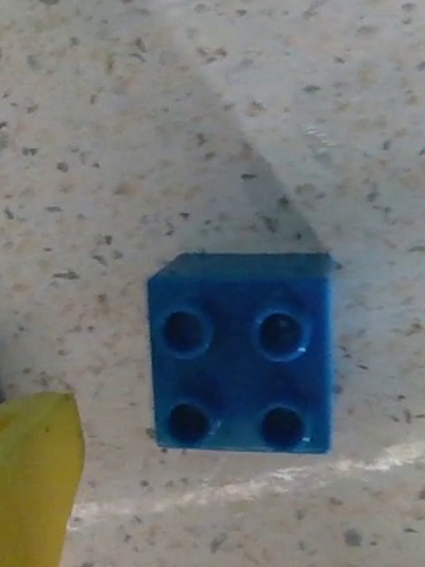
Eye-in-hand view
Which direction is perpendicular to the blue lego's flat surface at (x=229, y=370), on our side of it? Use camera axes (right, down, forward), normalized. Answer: x=-0.22, y=0.27, z=-0.94
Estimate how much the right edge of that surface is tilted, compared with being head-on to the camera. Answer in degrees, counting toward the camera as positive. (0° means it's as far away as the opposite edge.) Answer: 12
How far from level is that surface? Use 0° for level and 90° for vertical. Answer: 2°.
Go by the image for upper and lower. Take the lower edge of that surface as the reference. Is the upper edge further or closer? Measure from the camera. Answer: Closer.
